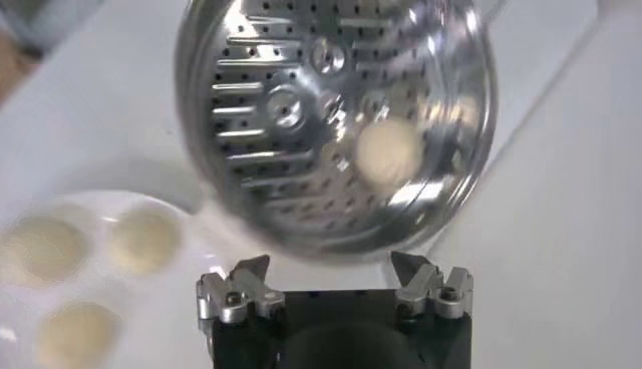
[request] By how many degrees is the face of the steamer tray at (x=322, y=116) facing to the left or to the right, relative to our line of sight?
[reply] 15° right
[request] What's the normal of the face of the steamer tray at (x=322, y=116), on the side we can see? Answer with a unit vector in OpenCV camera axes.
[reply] x=0.25, y=0.05, z=-0.97
